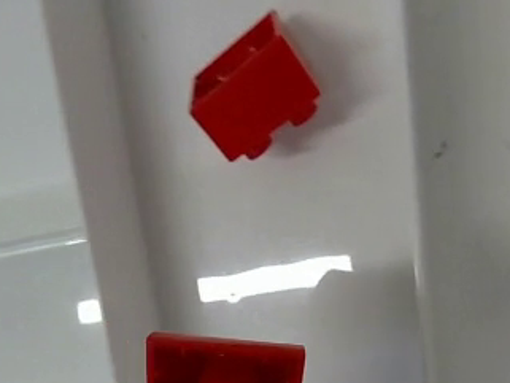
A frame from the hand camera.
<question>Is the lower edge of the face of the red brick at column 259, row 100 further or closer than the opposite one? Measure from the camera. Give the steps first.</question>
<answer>Normal (right, down, forward): [-0.05, 0.41, -0.91]
Result: further</answer>
